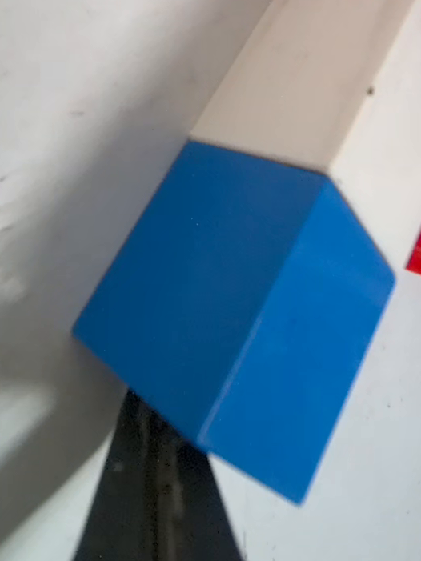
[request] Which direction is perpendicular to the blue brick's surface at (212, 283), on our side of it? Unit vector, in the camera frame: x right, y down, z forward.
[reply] x=-0.44, y=-0.35, z=-0.83
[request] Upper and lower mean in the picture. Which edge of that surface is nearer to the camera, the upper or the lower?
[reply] the lower edge
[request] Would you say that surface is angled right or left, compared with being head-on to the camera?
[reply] left
